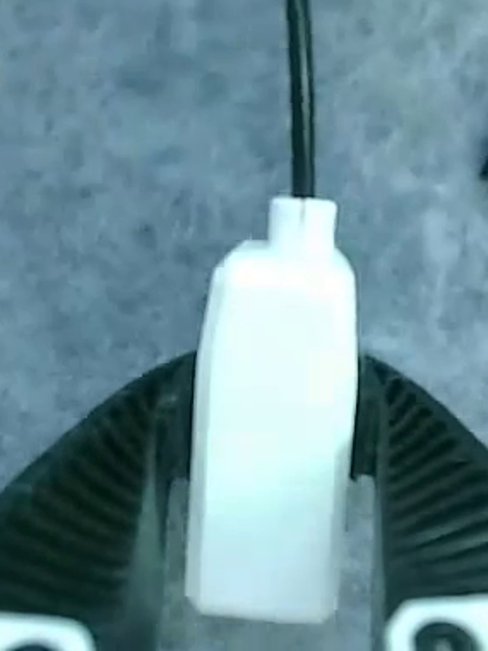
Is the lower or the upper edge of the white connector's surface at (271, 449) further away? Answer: lower
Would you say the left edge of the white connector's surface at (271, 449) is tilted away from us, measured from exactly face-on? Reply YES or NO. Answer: YES
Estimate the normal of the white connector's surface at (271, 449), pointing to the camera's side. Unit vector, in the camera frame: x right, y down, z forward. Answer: x=-0.20, y=0.11, z=-0.97
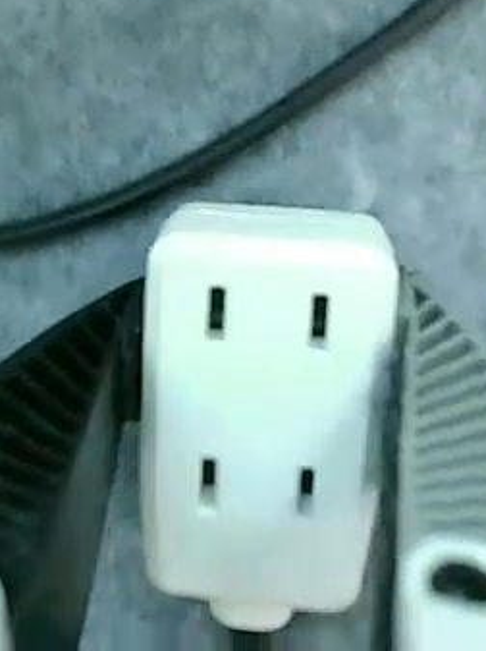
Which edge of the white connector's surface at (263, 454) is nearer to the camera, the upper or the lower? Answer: upper
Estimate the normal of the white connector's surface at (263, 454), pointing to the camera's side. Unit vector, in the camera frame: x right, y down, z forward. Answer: x=-0.05, y=0.37, z=-0.93
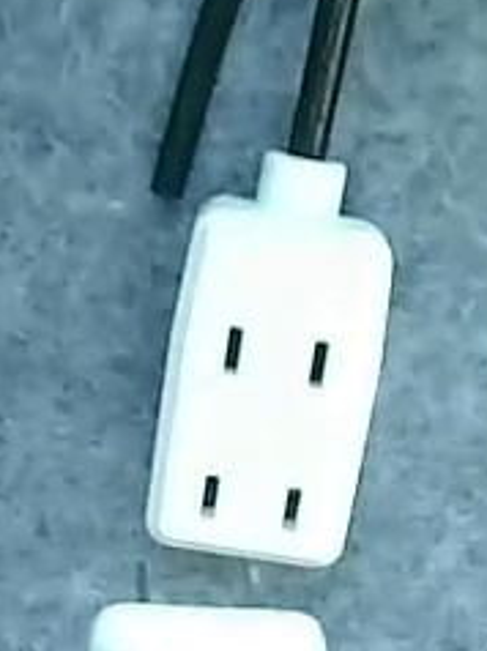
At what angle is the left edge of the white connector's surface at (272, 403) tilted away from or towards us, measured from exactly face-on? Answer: towards by 2 degrees
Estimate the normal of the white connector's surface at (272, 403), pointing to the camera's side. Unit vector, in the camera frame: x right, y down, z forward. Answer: x=0.00, y=0.17, z=-0.98
